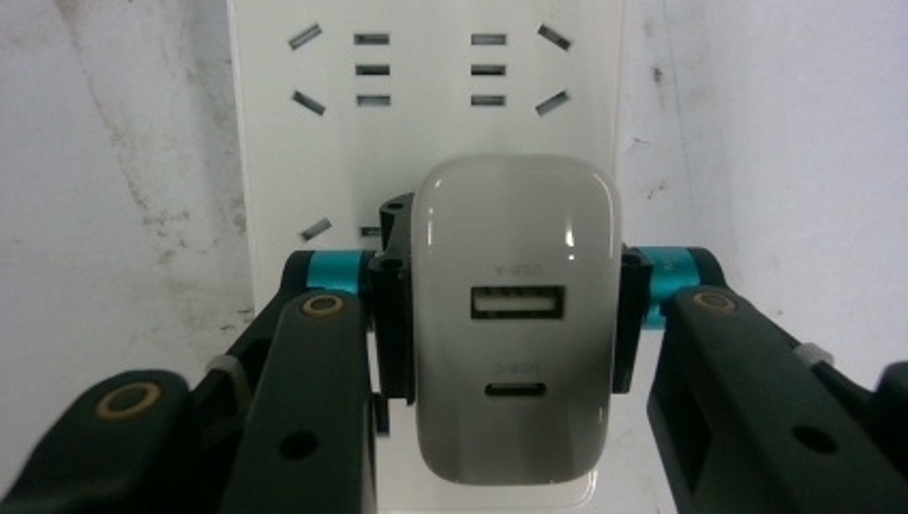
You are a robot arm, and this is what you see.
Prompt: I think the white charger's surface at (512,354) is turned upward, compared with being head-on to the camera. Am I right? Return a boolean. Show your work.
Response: Normal (right, down, forward): (-0.03, 0.15, -0.99)
Result: False

